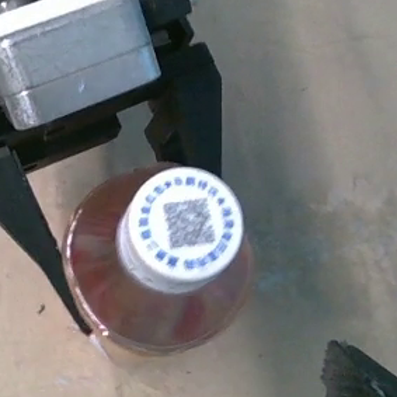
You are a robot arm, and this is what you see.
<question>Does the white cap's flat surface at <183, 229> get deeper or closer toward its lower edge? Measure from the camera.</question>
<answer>Closer</answer>
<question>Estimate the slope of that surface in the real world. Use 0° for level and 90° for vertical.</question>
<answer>6°</answer>
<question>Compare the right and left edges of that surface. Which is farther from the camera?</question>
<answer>Right</answer>
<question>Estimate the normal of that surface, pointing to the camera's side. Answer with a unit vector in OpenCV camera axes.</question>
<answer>[0.18, -0.22, -0.96]</answer>
